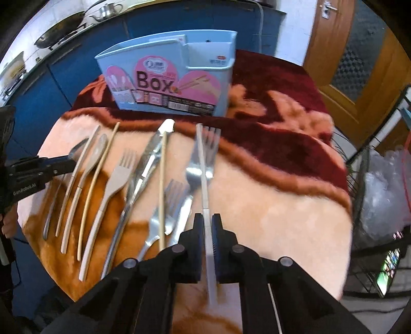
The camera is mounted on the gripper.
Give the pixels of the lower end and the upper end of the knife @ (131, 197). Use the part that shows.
(105, 280) and (171, 118)
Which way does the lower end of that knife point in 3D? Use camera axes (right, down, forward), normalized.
[-0.26, 0.83, -0.49]
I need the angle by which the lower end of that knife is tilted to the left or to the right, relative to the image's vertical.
left by 22°
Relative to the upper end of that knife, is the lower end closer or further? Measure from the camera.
closer
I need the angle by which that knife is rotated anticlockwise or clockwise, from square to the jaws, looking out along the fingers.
clockwise by 19°
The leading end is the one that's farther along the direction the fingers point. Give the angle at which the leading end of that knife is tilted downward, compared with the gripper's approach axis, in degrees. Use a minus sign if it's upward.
-49
